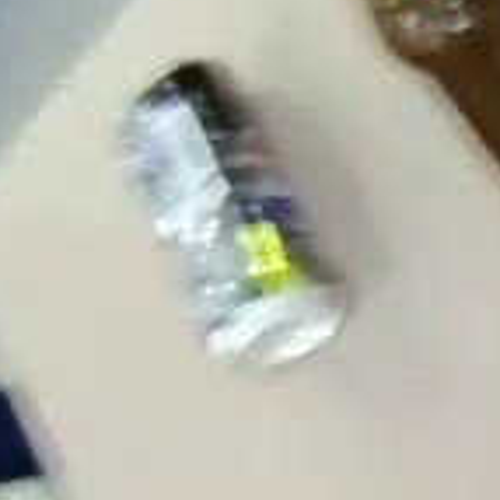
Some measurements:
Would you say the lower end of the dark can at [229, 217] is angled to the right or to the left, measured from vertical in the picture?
Right.
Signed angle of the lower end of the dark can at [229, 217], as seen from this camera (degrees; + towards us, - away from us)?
27
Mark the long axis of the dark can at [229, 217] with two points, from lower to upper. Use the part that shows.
[297, 360] and [167, 72]
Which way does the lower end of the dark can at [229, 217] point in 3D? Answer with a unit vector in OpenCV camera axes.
x=0.40, y=0.81, z=-0.43
